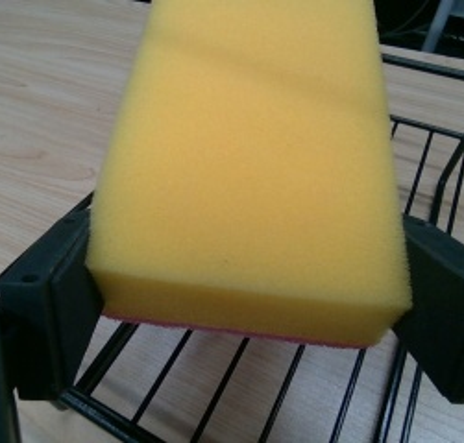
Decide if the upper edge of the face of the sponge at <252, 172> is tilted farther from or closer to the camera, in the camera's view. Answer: Farther.
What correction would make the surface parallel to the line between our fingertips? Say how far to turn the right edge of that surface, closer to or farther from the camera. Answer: Turn it closer to the camera by 2 deg.
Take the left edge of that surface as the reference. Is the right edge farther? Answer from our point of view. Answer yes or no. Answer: Yes.
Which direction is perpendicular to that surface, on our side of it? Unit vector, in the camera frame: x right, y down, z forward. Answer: [0.11, -0.42, -0.90]
